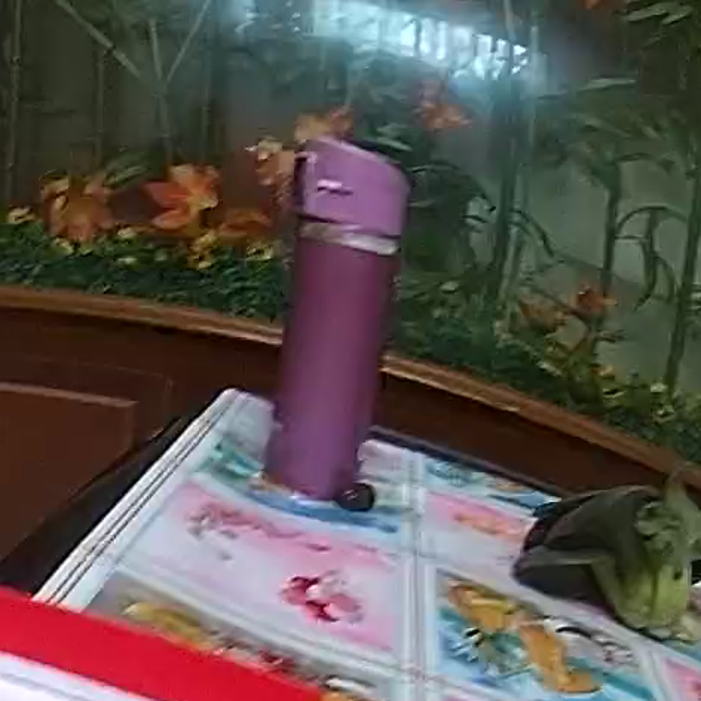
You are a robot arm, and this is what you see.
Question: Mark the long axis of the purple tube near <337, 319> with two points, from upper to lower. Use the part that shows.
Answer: <354, 144> and <310, 495>

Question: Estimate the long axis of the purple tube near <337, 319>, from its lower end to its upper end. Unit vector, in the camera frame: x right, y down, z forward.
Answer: (0.19, -0.97, -0.14)

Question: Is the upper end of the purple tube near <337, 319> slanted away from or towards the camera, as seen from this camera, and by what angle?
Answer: 7° towards the camera.

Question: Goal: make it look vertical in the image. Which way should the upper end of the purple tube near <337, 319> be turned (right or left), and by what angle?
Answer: Turn it 7° left.

